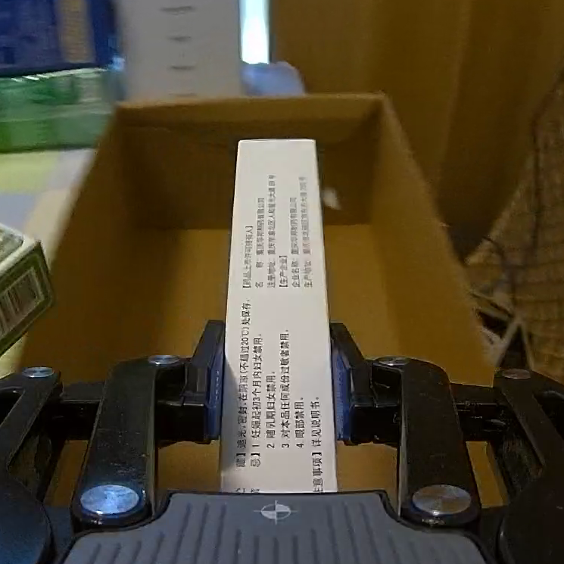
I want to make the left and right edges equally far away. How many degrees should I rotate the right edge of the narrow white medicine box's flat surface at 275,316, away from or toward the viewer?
Turn it away from the viewer by 1 degree

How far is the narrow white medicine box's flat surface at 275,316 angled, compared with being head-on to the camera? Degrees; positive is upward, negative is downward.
34

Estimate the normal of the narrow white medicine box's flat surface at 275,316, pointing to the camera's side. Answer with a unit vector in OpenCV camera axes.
(0.00, -0.61, -0.80)

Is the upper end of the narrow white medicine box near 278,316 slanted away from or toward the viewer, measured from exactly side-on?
Away

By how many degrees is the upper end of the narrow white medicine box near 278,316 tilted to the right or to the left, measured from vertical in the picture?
0 degrees

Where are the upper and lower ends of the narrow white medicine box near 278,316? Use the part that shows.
278,138 and 277,493

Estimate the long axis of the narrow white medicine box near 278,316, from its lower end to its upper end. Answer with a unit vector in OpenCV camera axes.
(0.00, -0.79, 0.61)

